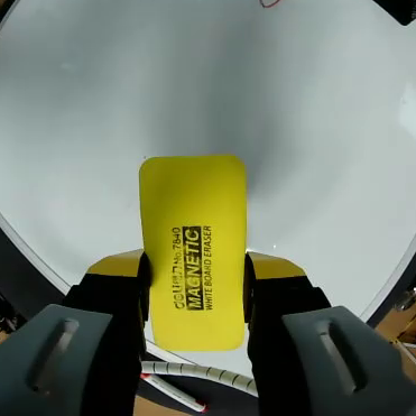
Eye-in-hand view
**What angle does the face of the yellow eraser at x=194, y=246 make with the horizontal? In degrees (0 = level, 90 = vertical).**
9 deg.

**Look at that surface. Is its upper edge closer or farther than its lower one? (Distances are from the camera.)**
Closer.

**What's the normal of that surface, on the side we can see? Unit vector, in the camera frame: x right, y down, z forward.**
x=0.01, y=0.08, z=-1.00

